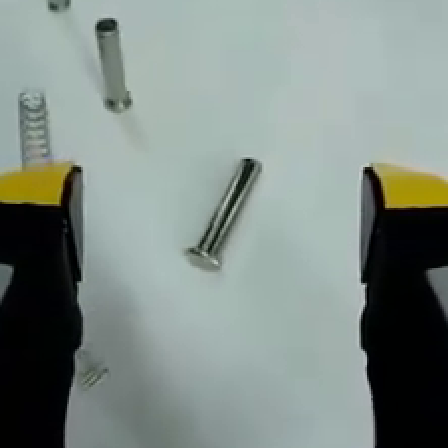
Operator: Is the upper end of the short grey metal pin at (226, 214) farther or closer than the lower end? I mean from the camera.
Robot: farther
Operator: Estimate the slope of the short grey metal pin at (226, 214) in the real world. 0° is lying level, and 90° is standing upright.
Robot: 0 deg
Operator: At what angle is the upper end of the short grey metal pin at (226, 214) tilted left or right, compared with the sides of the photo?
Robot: right by 26 deg
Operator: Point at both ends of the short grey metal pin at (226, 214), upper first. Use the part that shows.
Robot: (252, 159) and (199, 267)
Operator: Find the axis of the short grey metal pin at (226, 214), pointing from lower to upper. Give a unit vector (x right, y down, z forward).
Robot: x=0.39, y=-0.85, z=0.36
